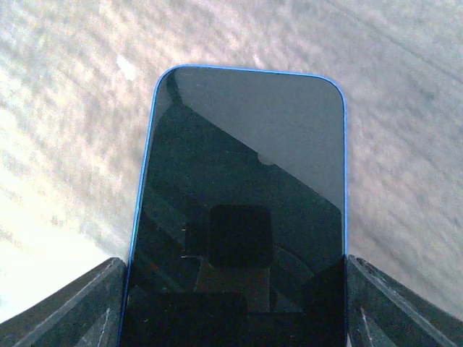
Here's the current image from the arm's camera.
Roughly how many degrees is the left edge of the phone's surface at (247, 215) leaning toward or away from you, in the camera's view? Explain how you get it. Normal (right, down, forward): (0.03, -0.24, -0.97)
Result: 5 degrees toward
